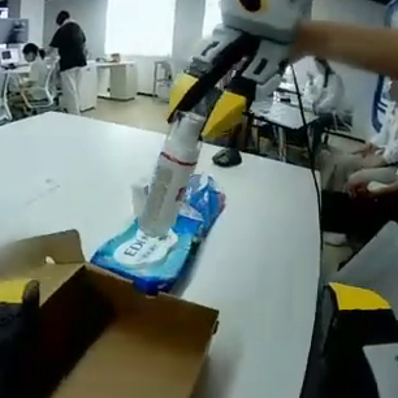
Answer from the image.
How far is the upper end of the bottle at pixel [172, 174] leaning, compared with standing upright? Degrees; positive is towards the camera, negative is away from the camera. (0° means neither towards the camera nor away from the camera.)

-16

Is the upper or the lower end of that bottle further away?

the lower end

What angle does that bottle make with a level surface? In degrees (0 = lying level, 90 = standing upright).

69°

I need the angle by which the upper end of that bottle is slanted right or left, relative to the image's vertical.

right by 19°

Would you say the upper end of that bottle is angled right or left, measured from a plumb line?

right

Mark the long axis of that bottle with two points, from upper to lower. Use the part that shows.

[193, 113] and [151, 236]

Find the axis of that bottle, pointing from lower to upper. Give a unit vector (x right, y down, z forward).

x=0.34, y=-0.91, z=-0.23

